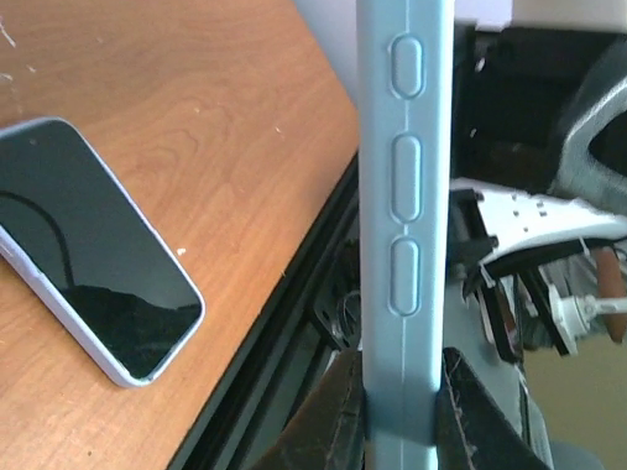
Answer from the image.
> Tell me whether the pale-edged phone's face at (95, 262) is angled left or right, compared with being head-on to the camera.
right
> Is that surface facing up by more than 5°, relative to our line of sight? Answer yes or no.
yes
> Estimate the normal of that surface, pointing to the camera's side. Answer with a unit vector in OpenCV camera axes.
(0.80, -0.31, -0.52)
